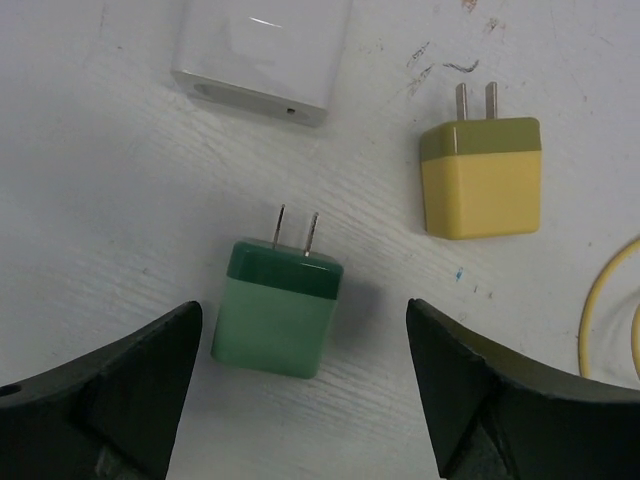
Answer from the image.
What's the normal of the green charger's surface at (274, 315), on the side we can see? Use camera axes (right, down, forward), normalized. [0.11, 0.08, -0.99]
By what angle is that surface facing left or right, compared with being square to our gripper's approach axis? 9° right
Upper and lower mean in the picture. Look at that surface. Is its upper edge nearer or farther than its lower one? Nearer
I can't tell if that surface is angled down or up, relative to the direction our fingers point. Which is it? Up
